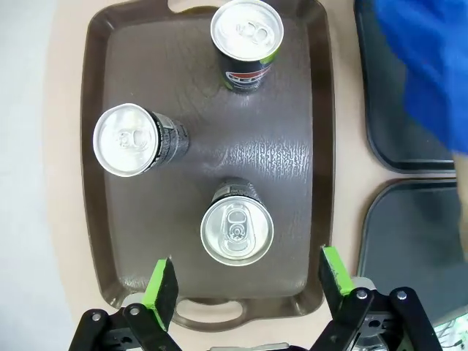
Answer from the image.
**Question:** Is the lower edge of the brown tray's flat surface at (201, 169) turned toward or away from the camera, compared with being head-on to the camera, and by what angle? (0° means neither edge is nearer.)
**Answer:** 5 degrees away

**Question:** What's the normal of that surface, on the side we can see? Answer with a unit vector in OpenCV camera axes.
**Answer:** x=-0.02, y=0.12, z=-0.99

